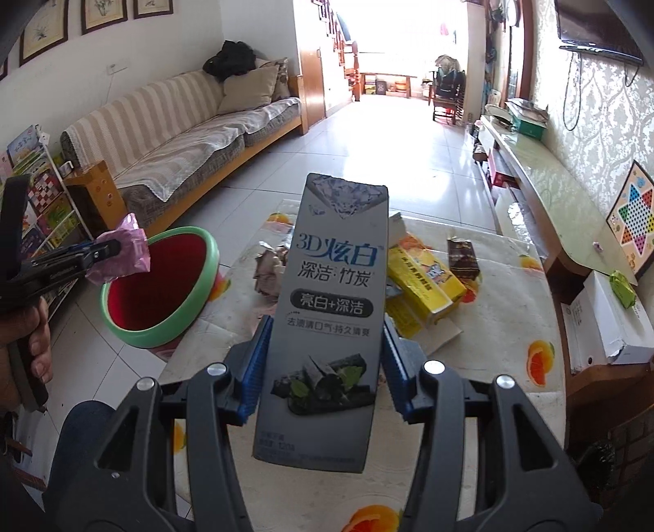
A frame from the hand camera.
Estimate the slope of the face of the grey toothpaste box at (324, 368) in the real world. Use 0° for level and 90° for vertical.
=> 17°
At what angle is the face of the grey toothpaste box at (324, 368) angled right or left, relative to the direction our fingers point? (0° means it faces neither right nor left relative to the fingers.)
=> Left by 2°
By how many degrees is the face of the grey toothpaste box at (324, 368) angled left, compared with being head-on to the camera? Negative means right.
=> 1
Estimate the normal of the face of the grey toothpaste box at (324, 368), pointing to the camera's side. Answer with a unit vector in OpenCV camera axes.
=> x=-0.01, y=-0.44, z=-0.90
